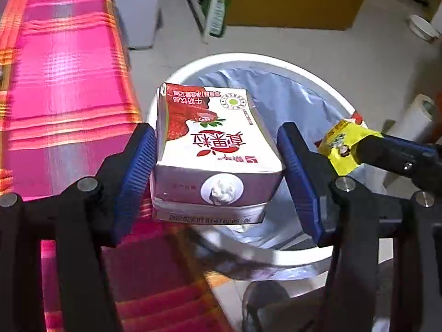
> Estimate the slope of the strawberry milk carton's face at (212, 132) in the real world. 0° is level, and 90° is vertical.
16°.
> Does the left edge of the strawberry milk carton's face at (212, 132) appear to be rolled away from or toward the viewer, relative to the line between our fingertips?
Toward.
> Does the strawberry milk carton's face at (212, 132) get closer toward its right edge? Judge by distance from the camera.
No.
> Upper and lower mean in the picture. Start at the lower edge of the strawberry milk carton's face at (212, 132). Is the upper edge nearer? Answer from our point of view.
No.
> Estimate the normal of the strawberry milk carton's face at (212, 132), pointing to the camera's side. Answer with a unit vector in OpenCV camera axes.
(0.16, -0.70, -0.69)
